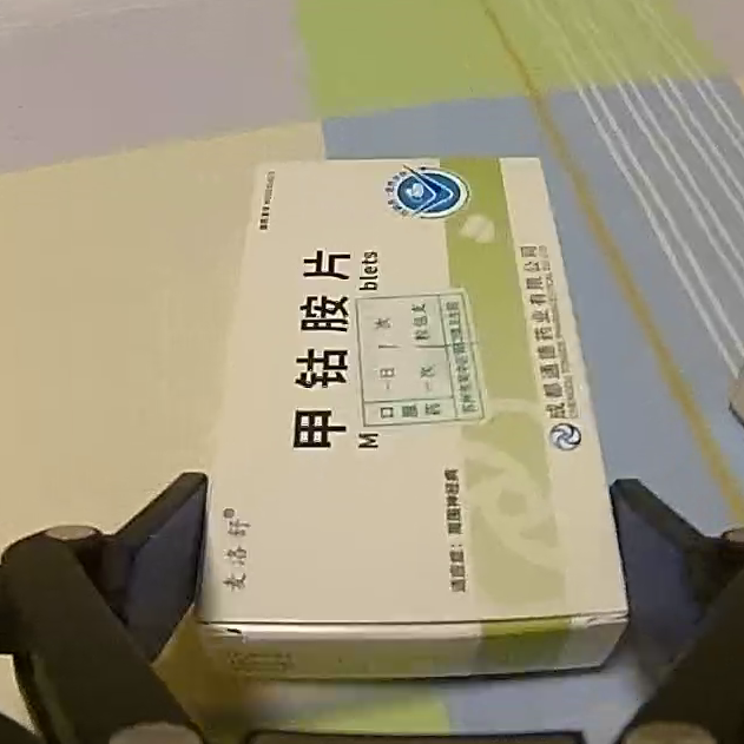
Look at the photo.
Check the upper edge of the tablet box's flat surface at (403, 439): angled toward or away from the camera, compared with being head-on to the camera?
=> Away from the camera.
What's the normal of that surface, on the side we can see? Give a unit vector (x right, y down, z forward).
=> (-0.03, -0.61, -0.79)
